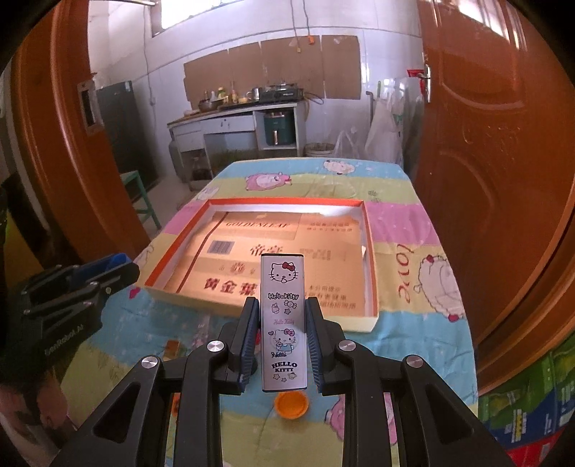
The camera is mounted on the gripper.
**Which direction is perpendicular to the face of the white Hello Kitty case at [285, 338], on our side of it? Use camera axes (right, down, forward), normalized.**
(0.12, -0.46, -0.88)

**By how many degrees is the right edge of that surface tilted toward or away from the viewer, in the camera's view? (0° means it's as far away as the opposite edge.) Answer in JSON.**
{"direction": "away", "degrees": 6}

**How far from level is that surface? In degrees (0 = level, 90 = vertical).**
27 deg

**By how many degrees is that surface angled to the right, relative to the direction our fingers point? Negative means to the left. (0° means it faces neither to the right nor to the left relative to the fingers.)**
7

